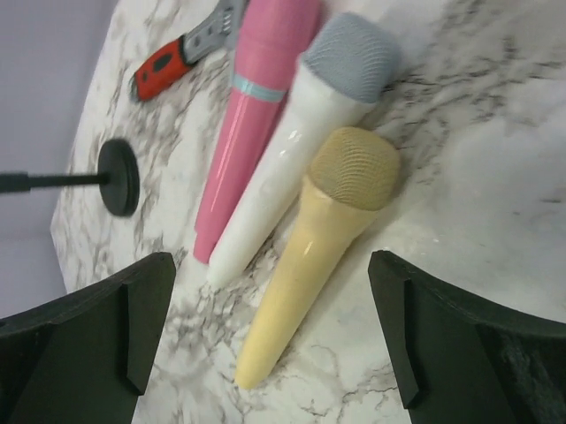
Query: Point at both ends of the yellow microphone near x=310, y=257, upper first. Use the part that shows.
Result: x=373, y=133 and x=243, y=388
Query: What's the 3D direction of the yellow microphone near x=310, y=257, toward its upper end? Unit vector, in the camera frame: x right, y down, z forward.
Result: [0.31, -0.76, -0.57]
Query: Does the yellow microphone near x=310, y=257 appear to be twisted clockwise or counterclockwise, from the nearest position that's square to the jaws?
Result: CW
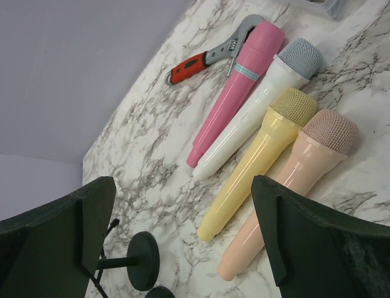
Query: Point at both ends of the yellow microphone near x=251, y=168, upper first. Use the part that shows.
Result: x=304, y=93 and x=201, y=239
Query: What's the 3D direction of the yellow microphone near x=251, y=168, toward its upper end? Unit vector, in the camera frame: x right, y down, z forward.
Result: [0.43, -0.79, -0.44]
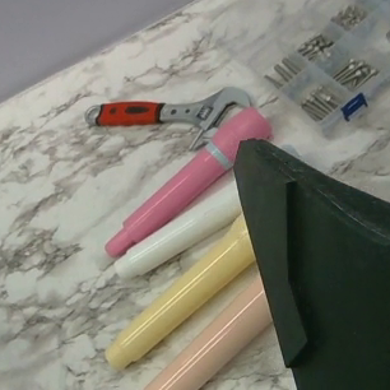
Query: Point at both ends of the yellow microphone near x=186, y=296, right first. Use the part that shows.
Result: x=257, y=231 and x=111, y=363
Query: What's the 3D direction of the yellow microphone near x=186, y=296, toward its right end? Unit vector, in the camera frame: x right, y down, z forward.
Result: [0.73, -0.67, -0.12]
